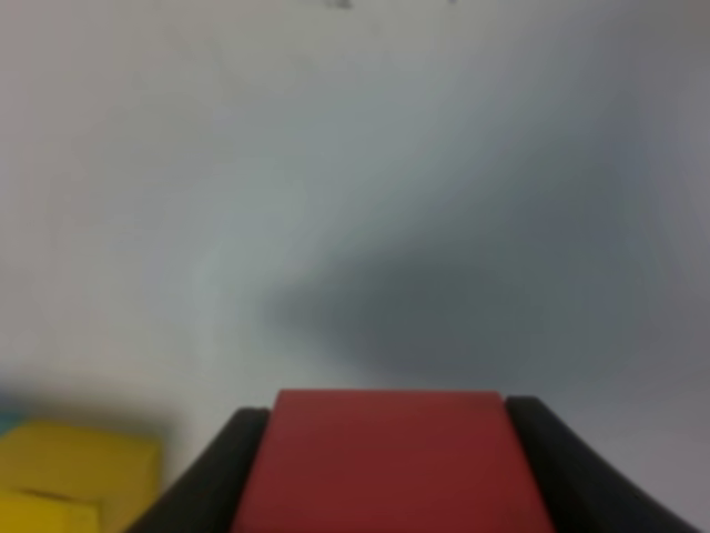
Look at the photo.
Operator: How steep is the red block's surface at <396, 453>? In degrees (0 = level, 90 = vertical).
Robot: 74°
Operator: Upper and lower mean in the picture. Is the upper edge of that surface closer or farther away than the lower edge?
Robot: Farther away
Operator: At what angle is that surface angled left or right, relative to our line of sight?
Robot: 5° right
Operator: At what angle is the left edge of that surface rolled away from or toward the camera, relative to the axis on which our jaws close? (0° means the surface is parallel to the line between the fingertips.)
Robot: 0°
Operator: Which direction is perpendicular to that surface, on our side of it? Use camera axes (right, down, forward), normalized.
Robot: (0.02, -0.94, -0.35)
